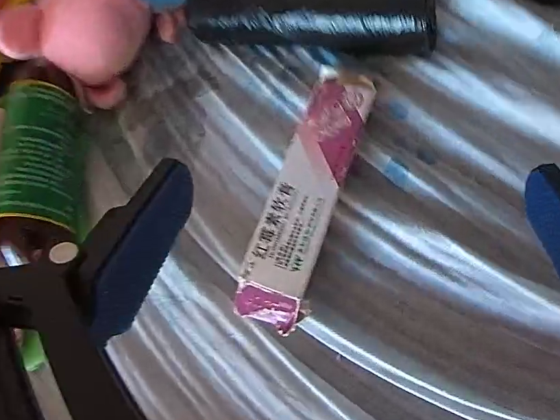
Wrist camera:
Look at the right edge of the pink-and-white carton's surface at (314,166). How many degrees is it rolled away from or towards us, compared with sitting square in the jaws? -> 4° towards
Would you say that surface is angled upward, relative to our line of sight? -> yep
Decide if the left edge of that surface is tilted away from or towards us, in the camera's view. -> away
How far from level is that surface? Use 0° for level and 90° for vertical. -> 12°
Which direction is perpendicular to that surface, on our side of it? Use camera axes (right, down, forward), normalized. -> (-0.21, -0.18, -0.96)
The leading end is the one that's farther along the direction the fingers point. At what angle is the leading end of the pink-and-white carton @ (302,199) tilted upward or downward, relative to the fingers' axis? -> 42° up
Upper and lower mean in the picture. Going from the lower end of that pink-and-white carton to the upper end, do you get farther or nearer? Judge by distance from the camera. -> farther
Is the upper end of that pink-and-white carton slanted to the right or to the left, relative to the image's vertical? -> right
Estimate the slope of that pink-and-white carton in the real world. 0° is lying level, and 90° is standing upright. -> 2°
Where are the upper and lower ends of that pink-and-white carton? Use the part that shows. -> (350,72) and (255,325)
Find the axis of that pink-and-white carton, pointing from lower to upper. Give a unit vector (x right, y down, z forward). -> (0.36, -0.93, 0.12)
